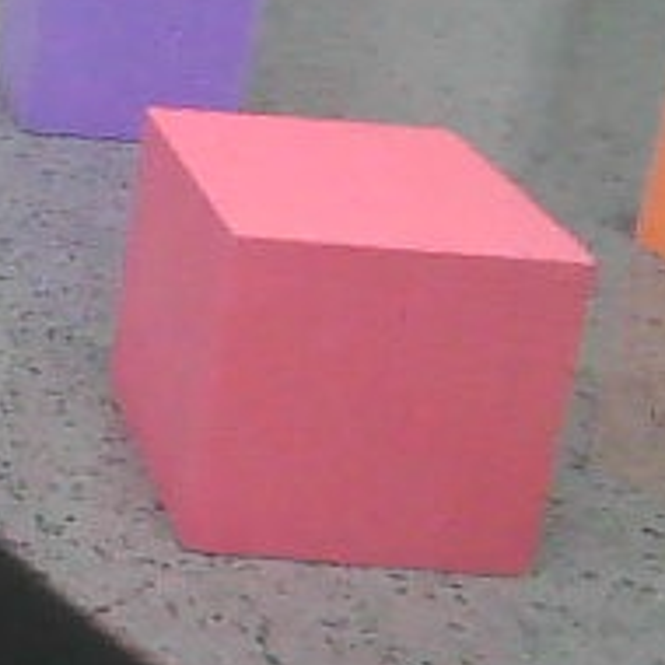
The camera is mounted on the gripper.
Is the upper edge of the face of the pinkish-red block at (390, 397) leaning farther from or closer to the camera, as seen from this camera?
Closer.

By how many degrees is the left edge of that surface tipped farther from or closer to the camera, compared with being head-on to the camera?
19 degrees closer.

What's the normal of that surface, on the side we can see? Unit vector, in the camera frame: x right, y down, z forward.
x=0.27, y=0.45, z=-0.85

